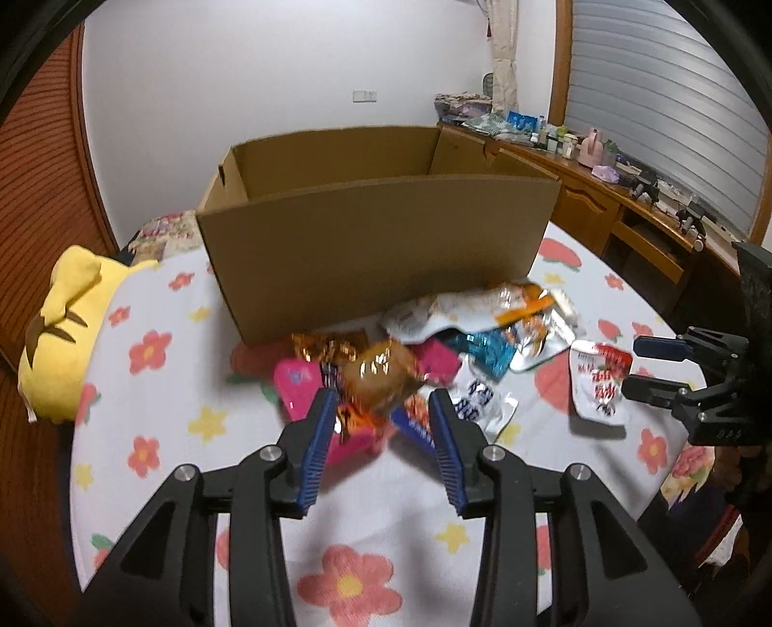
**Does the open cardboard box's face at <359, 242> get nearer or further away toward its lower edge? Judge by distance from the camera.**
Further away

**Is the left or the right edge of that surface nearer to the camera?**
The left edge

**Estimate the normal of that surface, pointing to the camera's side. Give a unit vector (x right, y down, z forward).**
(0.37, 0.69, -0.62)

